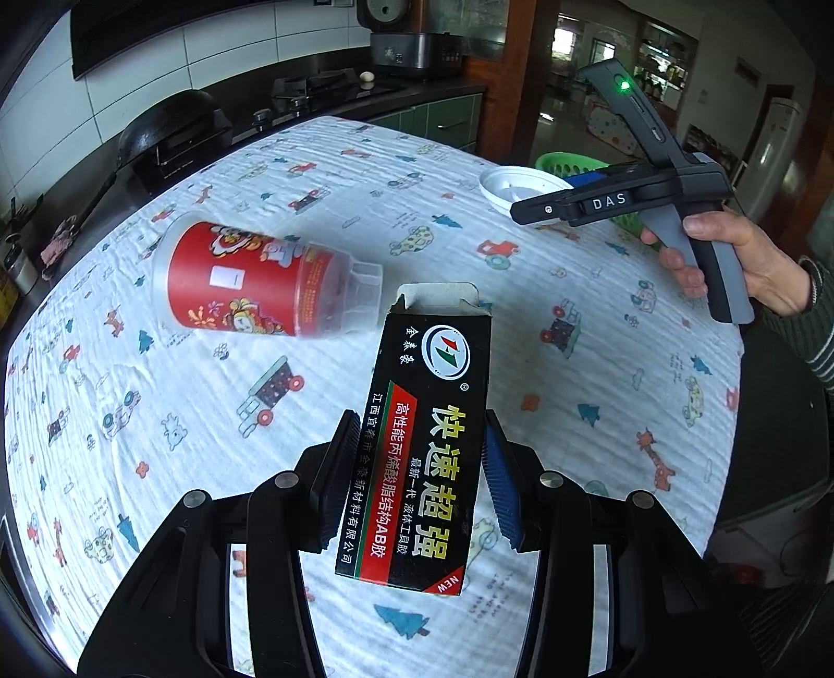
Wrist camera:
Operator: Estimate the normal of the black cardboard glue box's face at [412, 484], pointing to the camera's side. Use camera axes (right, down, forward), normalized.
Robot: (-0.03, -0.58, -0.82)
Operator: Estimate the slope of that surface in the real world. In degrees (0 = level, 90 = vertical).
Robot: 3 degrees
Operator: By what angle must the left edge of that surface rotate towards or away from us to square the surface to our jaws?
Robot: turn it 2 degrees towards us
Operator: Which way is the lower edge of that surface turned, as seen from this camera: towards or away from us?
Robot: towards us
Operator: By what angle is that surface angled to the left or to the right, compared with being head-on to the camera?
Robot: 2 degrees to the left
